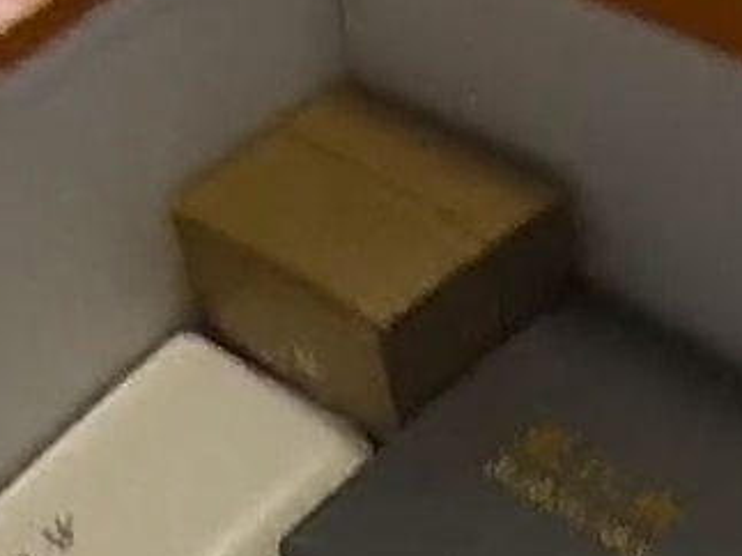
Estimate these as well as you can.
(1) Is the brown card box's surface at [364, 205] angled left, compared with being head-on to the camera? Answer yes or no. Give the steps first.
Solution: Normal (right, down, forward): [-0.20, -0.69, -0.70]
Result: Yes
